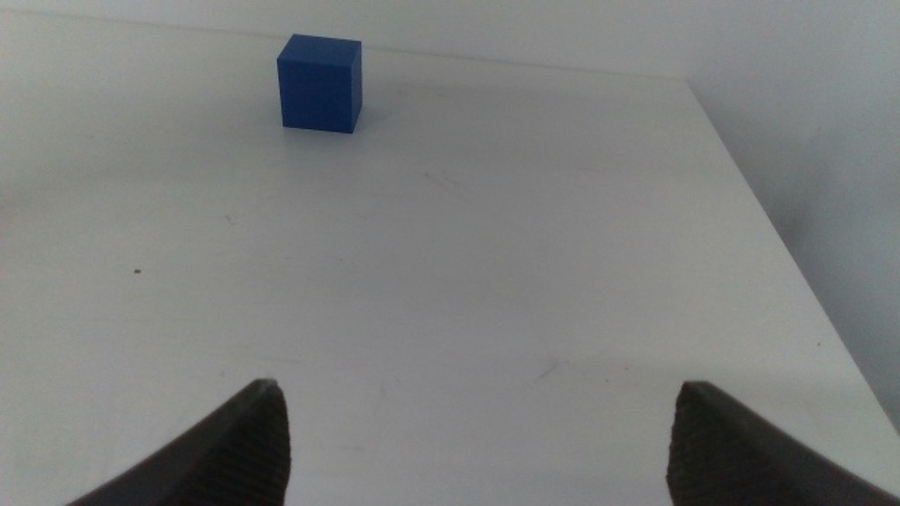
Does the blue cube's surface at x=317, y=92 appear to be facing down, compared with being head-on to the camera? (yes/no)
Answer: yes
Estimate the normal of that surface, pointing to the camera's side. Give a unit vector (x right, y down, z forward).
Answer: x=0.00, y=0.69, z=-0.72
